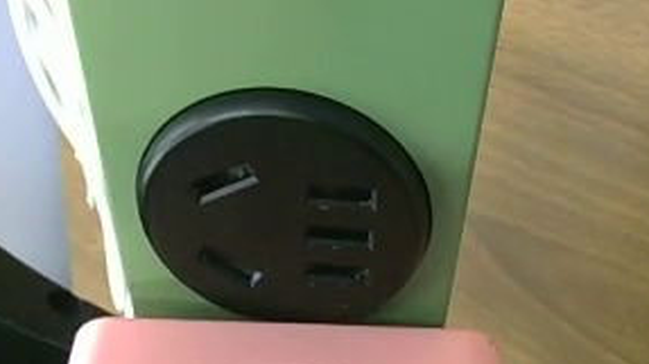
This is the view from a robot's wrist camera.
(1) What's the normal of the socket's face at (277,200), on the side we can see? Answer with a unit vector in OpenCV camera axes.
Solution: [-0.05, 0.63, -0.77]
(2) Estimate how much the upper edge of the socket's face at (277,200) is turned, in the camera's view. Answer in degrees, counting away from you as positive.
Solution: -41
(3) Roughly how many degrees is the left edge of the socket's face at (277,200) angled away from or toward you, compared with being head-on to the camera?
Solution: 7° away
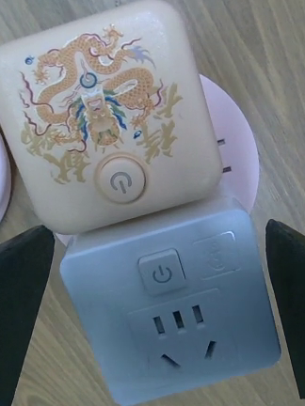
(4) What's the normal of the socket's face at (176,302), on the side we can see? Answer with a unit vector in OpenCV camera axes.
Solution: [0.00, 0.31, -0.95]
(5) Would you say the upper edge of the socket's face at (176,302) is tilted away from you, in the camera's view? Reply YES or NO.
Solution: NO
